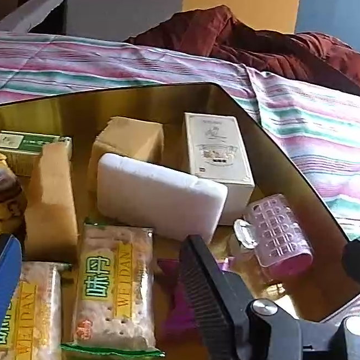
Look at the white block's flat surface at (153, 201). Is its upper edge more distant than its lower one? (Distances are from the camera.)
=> no
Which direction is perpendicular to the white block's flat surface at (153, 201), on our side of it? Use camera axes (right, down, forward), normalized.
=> [-0.14, 0.54, -0.83]
